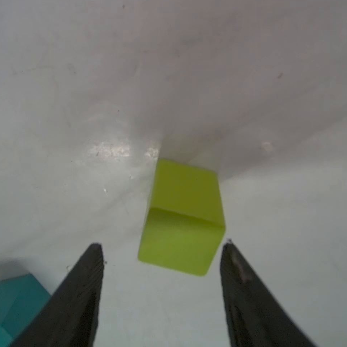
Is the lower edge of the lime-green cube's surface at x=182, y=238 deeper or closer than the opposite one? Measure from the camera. Deeper.
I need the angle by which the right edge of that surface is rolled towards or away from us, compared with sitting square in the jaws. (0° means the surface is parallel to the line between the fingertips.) Towards us by 7 degrees.
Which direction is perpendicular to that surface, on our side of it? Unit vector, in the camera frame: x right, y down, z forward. (-0.06, 0.58, -0.81)
